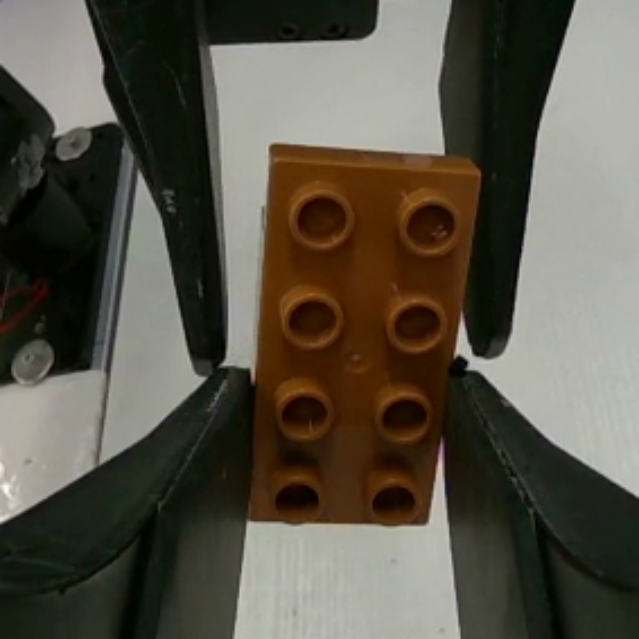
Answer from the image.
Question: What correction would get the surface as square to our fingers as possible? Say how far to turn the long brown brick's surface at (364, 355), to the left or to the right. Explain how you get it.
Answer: Normal (right, down, forward): [0.01, 0.39, -0.92]
Fingers: [0.03, -0.79, 0.61]
Result: Turn it 4 deg to the left.

